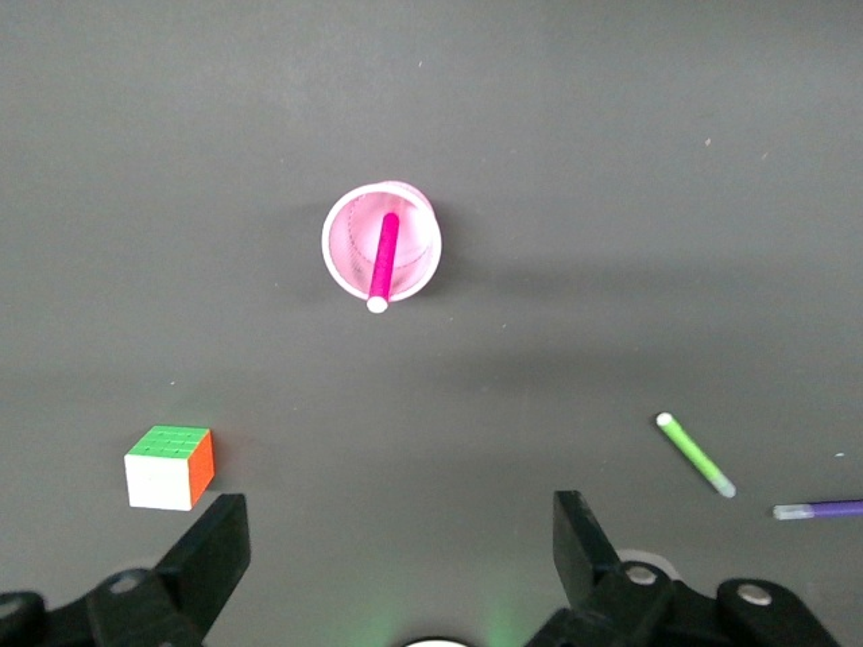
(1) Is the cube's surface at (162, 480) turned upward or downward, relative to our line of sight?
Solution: Downward
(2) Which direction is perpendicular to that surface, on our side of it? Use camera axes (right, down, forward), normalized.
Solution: [0.01, 0.31, -0.95]
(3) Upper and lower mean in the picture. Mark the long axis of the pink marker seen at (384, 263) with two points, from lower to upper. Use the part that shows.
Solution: (376, 312) and (392, 213)
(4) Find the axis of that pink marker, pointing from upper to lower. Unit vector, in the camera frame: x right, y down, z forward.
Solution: [-0.07, 0.81, -0.58]
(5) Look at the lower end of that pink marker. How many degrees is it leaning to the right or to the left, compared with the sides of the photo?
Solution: 9 deg to the left
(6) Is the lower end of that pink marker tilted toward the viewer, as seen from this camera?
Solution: Yes
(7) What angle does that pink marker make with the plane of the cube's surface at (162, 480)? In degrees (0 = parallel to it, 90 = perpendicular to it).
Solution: 53 deg
